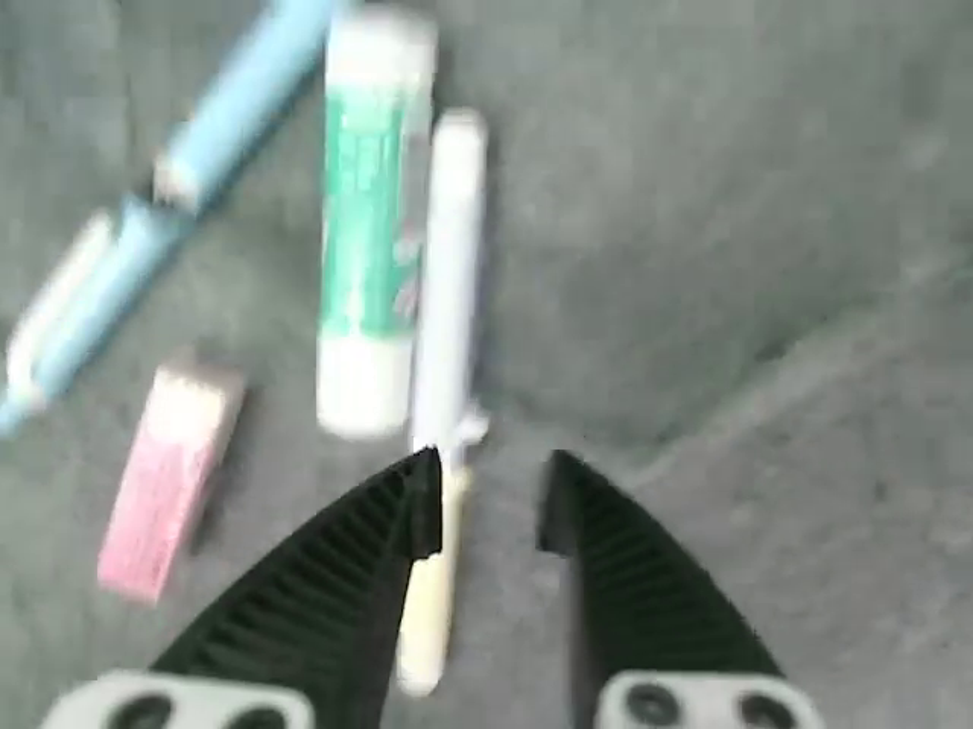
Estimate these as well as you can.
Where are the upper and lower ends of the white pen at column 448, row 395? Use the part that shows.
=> column 460, row 109 and column 435, row 695
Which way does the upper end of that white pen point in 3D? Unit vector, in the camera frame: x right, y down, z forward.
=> [0.06, -0.94, -0.33]
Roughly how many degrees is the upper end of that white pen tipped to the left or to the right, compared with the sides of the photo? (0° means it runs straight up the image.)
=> 2° to the right.
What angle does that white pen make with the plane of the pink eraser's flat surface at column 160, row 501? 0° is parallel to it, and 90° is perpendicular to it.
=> 2°.
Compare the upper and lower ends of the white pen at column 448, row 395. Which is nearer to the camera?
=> The upper end.
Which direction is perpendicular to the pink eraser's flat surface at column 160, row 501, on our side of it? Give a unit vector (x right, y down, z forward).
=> [0.03, 0.30, -0.95]
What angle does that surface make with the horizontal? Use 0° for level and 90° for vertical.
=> 3°.
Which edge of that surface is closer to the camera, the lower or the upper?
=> The upper edge.
